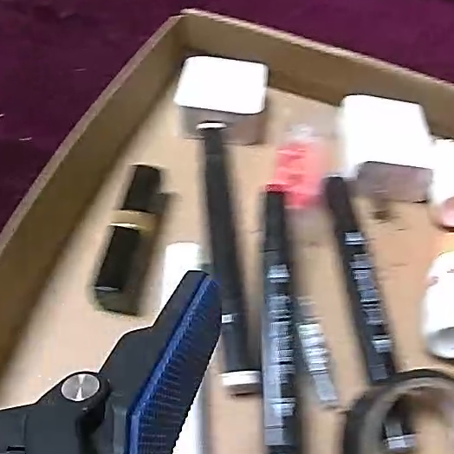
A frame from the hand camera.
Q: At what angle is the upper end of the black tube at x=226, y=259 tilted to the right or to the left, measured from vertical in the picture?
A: 8° left
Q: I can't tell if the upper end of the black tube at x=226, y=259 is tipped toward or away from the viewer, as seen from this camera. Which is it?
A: away
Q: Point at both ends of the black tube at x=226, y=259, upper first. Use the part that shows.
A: x=211, y=123 and x=247, y=394
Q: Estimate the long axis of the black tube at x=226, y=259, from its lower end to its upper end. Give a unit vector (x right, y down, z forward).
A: (-0.10, -0.79, 0.61)
